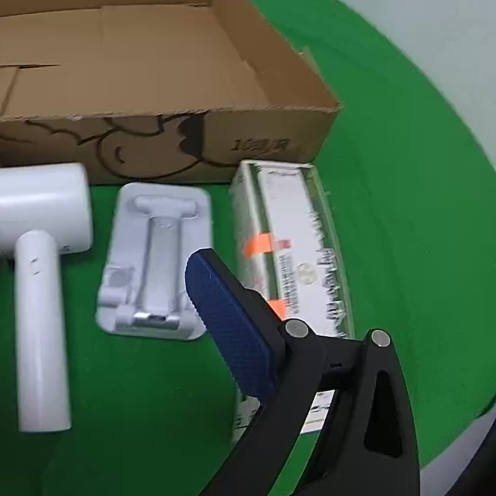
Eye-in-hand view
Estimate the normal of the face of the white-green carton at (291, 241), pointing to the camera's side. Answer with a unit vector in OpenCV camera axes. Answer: x=0.31, y=-0.51, z=-0.80
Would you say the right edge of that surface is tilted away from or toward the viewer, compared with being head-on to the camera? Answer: Away.
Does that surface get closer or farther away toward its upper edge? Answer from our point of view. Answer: Farther away.
